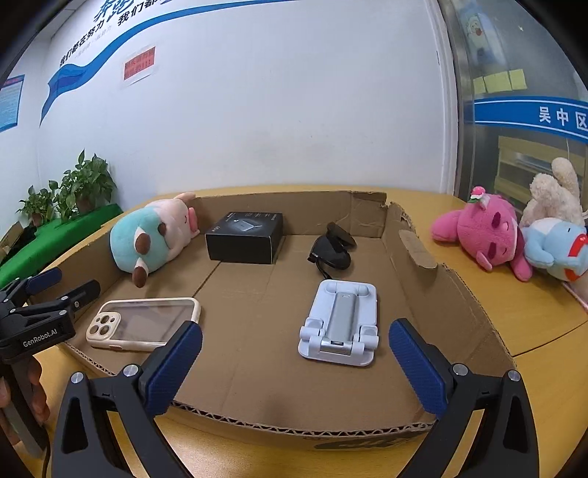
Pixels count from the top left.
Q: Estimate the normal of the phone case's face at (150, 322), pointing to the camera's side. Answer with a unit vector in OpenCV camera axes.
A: x=-0.02, y=-0.91, z=-0.42
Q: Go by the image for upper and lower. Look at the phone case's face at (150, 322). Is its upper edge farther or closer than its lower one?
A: Farther.
